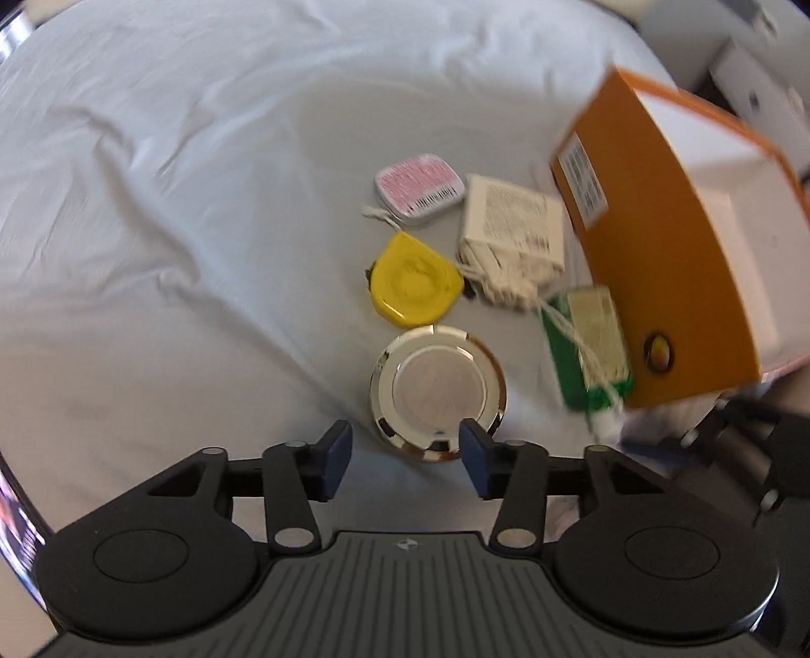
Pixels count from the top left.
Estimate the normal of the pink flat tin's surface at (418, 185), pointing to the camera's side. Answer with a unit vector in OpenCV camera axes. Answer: (0.13, -0.28, -0.95)
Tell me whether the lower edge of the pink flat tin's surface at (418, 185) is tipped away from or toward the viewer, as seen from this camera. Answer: Toward the viewer.
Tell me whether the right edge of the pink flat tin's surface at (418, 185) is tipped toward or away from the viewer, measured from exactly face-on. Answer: Away from the viewer.
